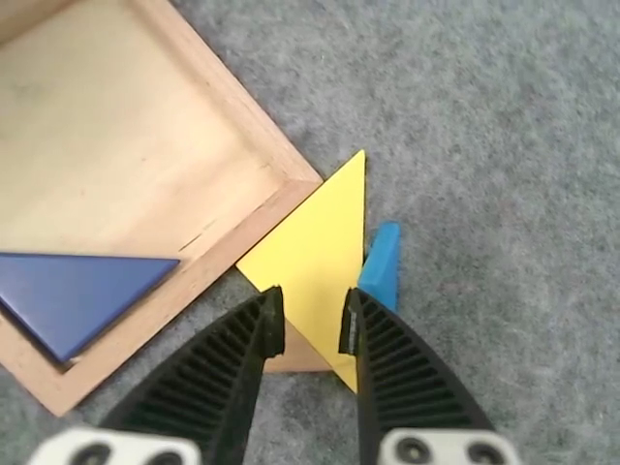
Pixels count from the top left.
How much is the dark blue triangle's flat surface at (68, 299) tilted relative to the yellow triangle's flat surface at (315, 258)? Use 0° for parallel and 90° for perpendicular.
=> 3°.
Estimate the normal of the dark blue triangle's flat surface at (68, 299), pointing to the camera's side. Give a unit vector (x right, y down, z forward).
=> [0.24, -0.13, -0.96]
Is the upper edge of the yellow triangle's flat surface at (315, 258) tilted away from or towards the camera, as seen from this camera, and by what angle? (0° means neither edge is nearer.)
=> 3° away from the camera.
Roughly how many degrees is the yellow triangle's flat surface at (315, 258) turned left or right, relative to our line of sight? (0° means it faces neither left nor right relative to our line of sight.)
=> 13° right.
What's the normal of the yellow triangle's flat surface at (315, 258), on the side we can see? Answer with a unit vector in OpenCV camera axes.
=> [0.21, -0.10, -0.97]
